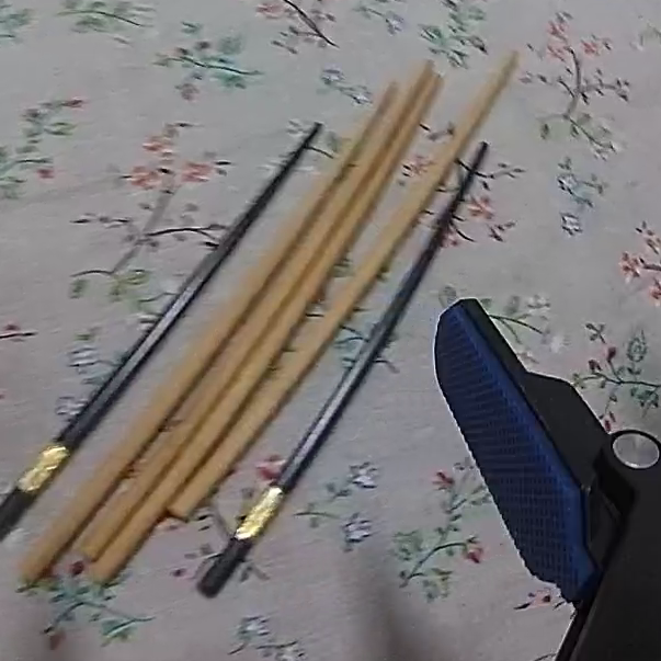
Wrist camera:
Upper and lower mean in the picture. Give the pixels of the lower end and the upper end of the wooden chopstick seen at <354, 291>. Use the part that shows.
<173, 514> and <513, 51>
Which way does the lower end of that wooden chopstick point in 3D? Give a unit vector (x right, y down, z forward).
(-0.56, 0.76, -0.32)
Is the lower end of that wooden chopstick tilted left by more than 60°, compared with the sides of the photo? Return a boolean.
false
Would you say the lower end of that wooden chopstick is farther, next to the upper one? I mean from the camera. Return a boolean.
false
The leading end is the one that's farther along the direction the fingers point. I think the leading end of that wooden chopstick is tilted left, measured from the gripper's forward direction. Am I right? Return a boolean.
false
